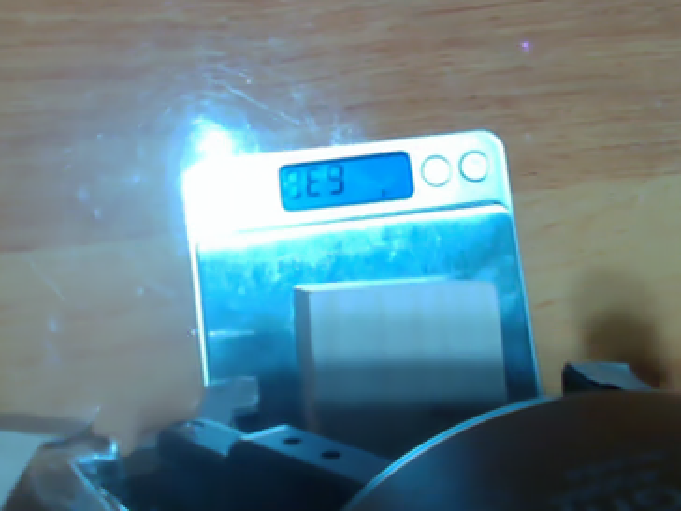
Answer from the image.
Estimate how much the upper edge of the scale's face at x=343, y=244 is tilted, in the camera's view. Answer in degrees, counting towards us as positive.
-7
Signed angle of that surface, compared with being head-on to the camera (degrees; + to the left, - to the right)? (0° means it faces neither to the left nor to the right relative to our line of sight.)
-5
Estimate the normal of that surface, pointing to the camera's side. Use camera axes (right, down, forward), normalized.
x=0.09, y=-0.11, z=-0.99
